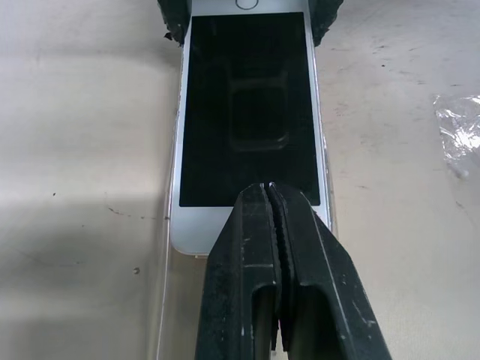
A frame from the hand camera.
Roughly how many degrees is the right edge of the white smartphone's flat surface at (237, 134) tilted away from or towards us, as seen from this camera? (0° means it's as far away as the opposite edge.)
3° towards
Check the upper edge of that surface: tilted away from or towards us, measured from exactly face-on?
Away
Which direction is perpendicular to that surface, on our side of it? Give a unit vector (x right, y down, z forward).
[-0.03, -0.34, -0.94]
